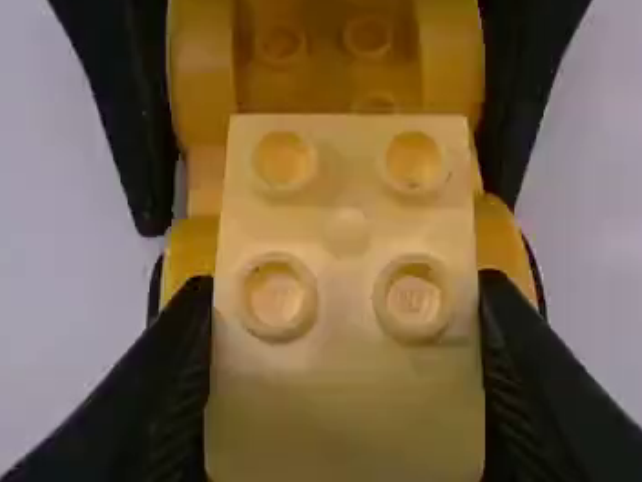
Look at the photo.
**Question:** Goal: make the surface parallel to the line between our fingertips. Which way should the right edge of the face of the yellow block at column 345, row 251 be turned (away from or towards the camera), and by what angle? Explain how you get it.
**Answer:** Normal (right, down, forward): (-0.02, -0.21, -0.98)
Line between the fingertips: (1.00, 0.00, -0.05)
Result: turn it 2° towards the camera

